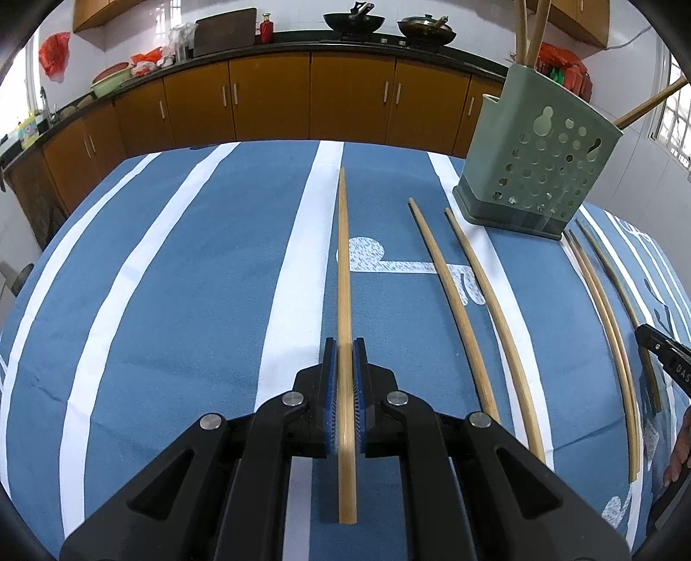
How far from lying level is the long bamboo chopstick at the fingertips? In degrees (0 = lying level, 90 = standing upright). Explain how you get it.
Ends: upper <342, 166>; lower <348, 524>
Axis, lower to upper (right, down, forward): x=-0.02, y=-0.77, z=0.63
Up: x=0.07, y=-0.63, z=-0.77
Result: 0°.
